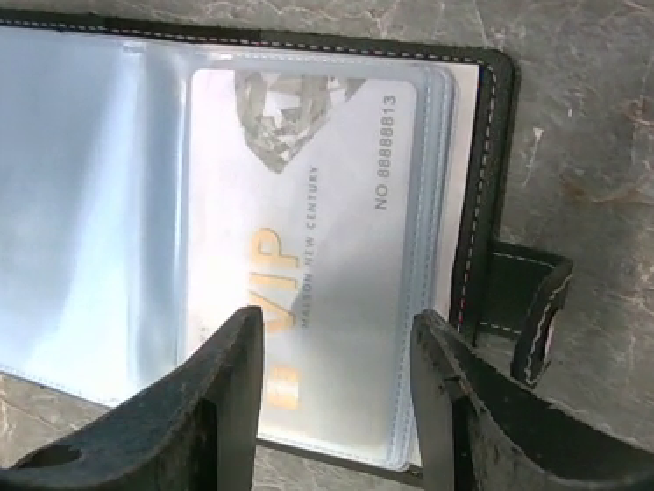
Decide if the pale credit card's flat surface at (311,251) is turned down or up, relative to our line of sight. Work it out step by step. Normal (right, down, forward): [-0.32, 0.18, -0.93]
Result: down
